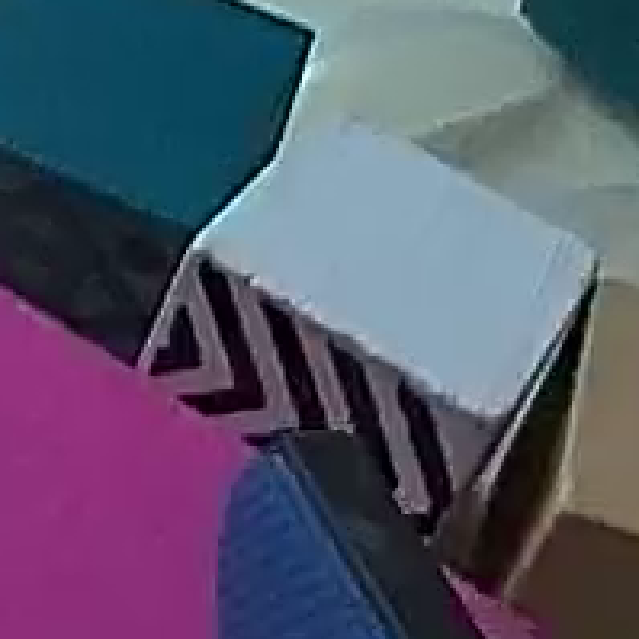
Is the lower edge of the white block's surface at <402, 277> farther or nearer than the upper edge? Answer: nearer
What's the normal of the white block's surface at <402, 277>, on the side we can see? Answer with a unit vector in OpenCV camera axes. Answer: x=0.33, y=-0.71, z=-0.62
